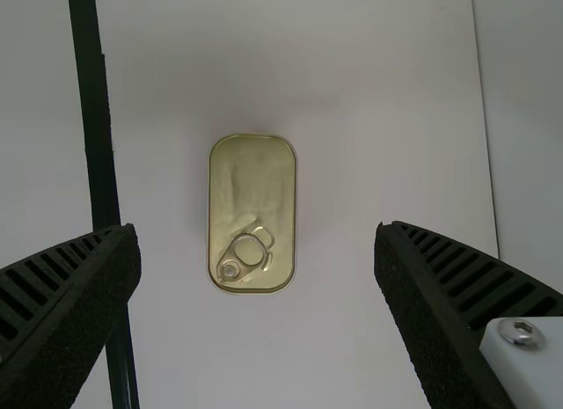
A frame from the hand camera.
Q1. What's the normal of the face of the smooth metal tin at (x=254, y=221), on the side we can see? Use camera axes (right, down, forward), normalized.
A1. [0.12, 0.00, -0.99]

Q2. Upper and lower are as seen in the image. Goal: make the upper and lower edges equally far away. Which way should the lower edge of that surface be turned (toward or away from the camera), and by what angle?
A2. turn it toward the camera by 3°

